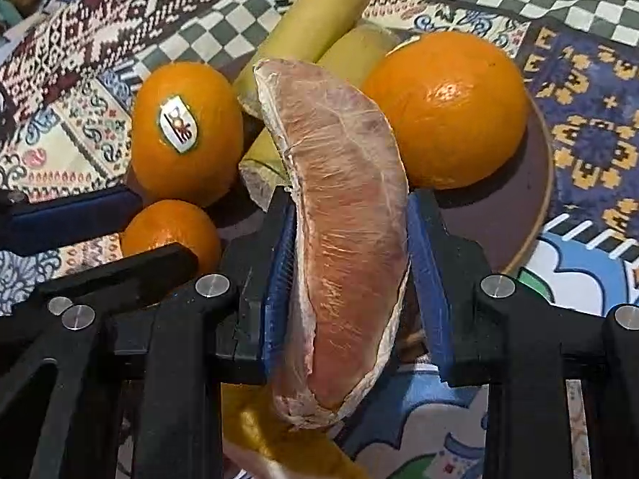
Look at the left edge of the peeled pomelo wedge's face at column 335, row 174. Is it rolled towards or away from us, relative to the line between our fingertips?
towards us
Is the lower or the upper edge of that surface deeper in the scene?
the upper edge
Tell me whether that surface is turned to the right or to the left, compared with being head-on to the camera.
to the right
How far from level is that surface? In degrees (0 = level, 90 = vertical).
32 degrees
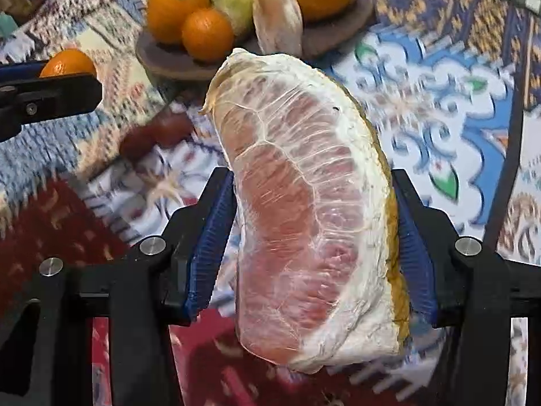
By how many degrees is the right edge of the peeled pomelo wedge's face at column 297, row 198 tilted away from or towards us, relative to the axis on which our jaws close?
towards us by 22 degrees
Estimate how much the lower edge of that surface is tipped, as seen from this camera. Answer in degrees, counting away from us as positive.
-17
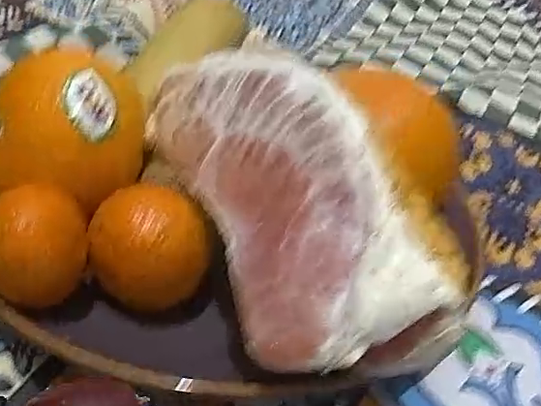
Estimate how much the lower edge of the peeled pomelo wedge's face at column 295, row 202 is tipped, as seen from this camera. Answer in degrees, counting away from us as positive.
-29
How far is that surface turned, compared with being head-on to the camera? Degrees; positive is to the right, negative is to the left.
-32
